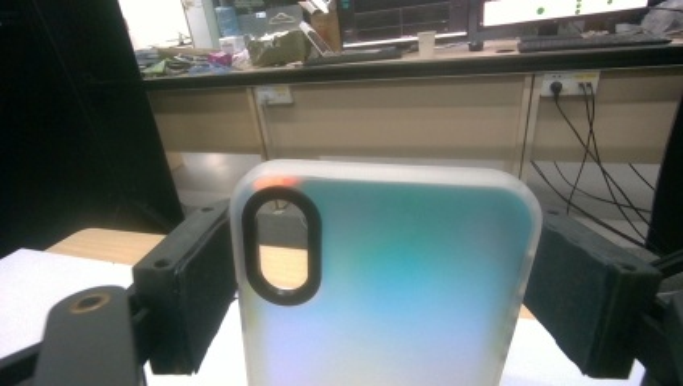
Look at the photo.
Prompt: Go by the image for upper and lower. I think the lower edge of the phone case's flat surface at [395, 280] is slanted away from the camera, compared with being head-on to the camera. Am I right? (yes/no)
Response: yes

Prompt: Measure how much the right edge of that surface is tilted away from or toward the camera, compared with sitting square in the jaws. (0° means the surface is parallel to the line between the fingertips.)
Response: 3 deg toward

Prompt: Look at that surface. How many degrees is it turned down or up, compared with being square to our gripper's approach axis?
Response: 2 deg down

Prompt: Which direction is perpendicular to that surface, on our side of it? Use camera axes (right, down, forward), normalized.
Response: [-0.05, 0.33, -0.94]

